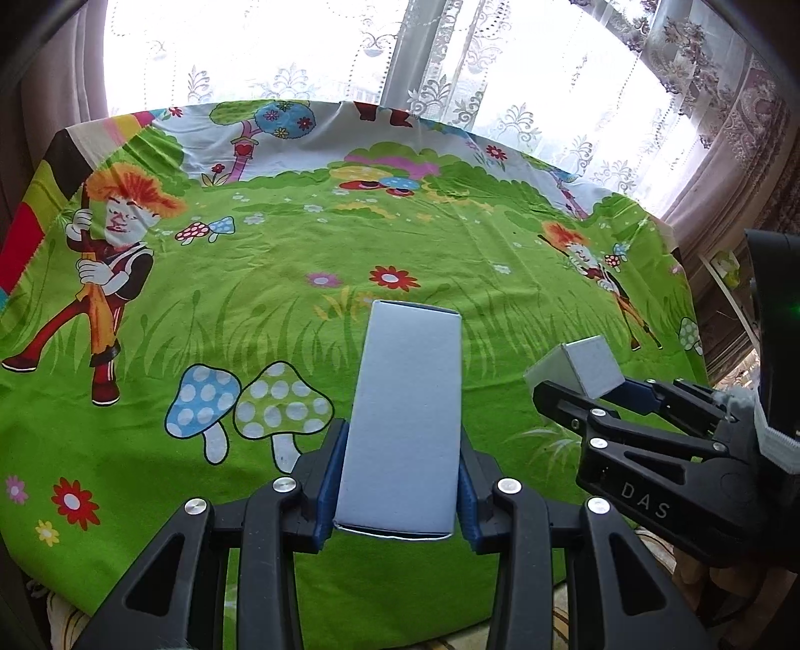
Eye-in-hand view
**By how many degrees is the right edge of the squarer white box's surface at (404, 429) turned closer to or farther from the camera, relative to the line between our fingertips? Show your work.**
Normal (right, down, forward): (0.10, -0.55, -0.83)
Line between the fingertips: (1.00, 0.01, 0.03)
Result: 4° farther from the camera

